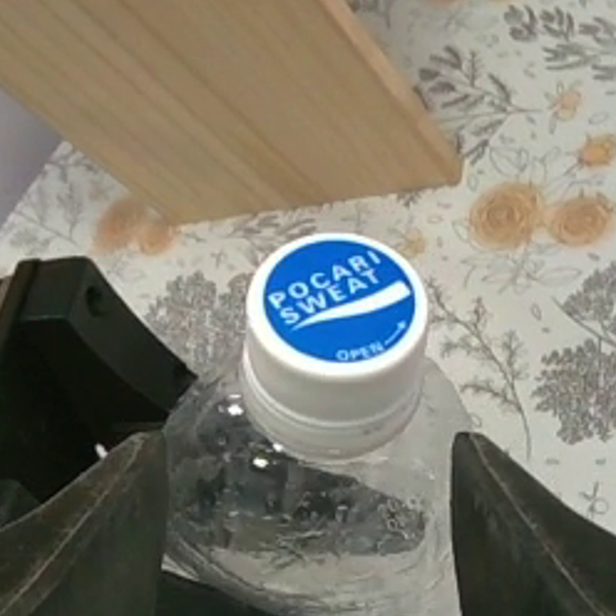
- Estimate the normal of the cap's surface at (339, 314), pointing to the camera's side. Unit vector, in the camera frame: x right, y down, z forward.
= x=0.00, y=-0.54, z=-0.84
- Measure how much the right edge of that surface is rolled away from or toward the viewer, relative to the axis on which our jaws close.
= 1° away from the viewer
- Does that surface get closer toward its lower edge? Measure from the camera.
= yes
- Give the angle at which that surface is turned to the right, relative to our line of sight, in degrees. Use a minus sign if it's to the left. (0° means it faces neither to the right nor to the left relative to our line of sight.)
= 2
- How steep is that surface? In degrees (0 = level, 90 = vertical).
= 31°
